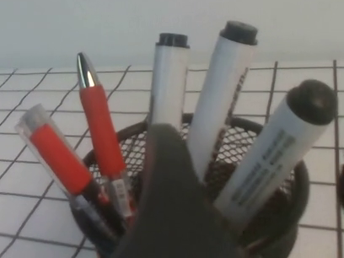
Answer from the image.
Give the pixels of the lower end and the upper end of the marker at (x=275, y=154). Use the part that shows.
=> (x=227, y=223) and (x=325, y=84)
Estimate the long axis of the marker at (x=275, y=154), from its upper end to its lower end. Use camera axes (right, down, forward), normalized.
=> (-0.40, 0.74, 0.54)
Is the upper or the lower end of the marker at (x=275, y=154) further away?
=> lower
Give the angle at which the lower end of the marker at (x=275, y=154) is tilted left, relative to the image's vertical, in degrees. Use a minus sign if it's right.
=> 35
